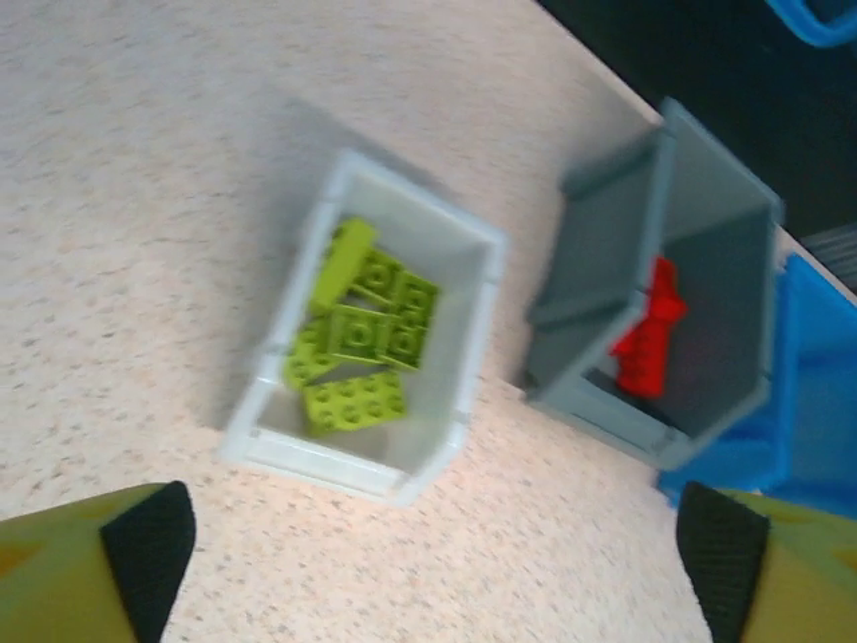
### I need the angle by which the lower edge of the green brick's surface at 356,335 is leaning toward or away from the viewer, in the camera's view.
5° toward the viewer.

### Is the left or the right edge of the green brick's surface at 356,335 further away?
The right edge.

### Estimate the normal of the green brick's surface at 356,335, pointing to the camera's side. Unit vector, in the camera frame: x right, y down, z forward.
x=0.43, y=-0.10, z=-0.90

